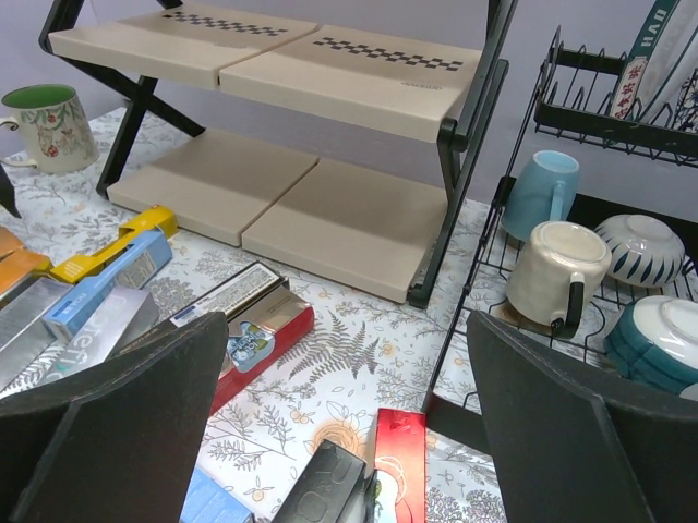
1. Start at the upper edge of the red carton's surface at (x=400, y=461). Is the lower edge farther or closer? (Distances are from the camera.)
Closer.
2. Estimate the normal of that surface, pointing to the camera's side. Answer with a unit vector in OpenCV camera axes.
(0.04, -0.77, -0.64)
